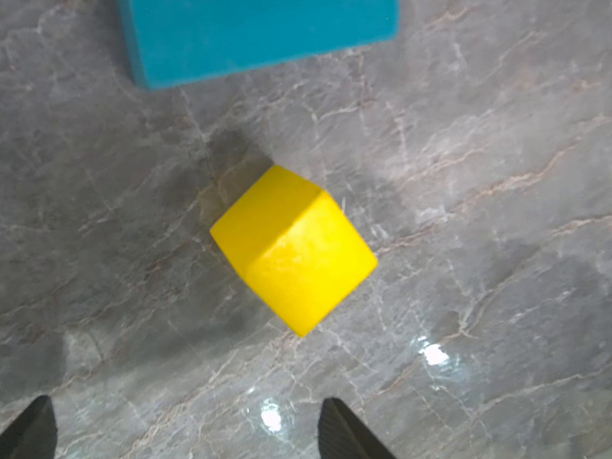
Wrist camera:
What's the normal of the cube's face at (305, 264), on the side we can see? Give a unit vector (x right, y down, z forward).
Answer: x=0.44, y=0.33, z=-0.83
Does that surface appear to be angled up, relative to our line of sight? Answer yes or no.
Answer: No.
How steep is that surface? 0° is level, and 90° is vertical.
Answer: 4°.
